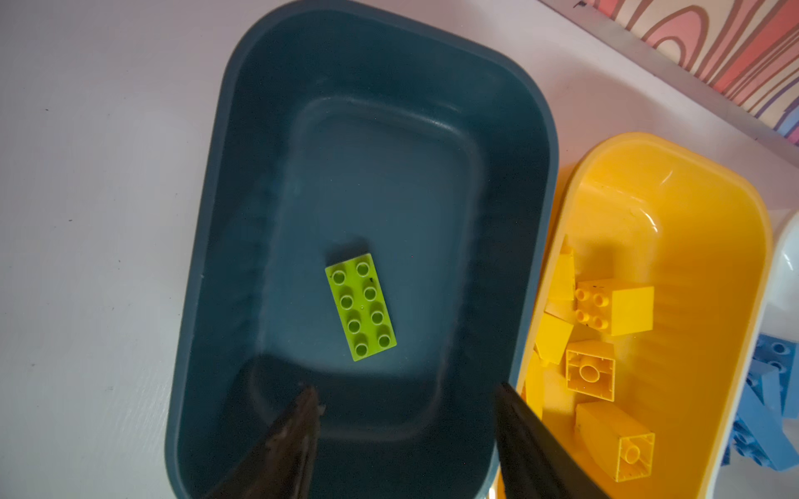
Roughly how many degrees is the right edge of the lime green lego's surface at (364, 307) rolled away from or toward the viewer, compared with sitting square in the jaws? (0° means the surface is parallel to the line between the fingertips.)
11 degrees away
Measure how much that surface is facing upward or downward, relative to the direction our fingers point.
25 degrees up
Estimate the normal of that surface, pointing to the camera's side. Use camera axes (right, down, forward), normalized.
x=0.20, y=0.04, z=-0.98
